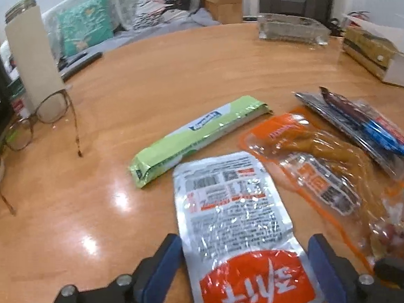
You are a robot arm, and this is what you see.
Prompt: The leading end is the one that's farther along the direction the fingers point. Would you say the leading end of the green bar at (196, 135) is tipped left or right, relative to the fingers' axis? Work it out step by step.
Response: Ends: right (265, 100); left (131, 176)
Axis, left to right (right, down, forward): x=0.81, y=-0.49, z=0.32
Fingers: x=0.19, y=-0.13, z=0.97
Result: right

